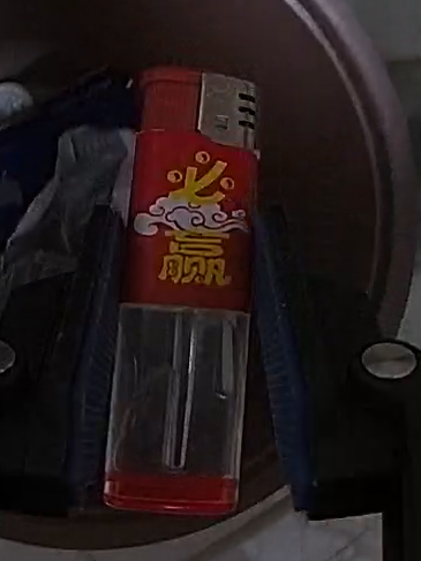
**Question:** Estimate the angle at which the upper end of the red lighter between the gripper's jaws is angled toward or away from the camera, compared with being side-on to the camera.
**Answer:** 3° away

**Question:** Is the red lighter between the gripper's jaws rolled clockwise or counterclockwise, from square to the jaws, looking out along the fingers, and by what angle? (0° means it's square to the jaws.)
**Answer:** 3° clockwise

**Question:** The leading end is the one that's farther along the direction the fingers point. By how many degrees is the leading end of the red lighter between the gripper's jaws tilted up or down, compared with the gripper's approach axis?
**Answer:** 52° up

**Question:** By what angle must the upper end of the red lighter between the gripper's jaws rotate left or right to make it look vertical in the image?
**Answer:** turn it 2° left

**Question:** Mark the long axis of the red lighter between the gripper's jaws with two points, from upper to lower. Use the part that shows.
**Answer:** [193, 69] and [176, 513]

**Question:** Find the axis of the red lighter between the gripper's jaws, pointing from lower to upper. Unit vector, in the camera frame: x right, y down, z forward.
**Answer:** (0.03, -1.00, 0.06)

